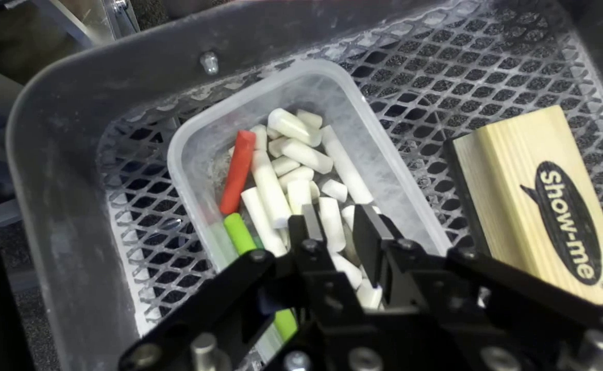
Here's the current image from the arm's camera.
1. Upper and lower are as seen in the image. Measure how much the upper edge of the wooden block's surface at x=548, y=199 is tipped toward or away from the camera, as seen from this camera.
away from the camera by 5 degrees
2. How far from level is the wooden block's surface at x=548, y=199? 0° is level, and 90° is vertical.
3 degrees
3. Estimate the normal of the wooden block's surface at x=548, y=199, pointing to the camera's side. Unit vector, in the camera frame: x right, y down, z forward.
(0.04, -0.10, -0.99)
